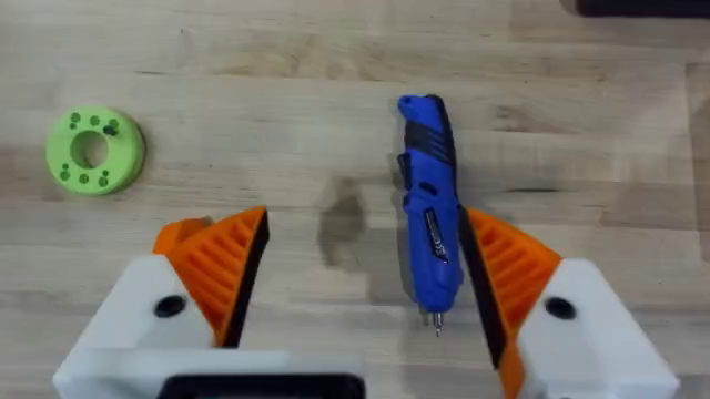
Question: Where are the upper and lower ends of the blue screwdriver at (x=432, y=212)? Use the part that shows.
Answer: (x=425, y=93) and (x=439, y=336)

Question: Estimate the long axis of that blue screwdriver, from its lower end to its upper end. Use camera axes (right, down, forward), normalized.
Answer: (-0.04, -1.00, 0.05)

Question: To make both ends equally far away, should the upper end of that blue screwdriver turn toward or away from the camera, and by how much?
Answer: turn it 1 degree toward the camera

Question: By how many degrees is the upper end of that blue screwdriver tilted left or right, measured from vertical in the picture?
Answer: 3 degrees left

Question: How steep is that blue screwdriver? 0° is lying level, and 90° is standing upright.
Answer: 3 degrees

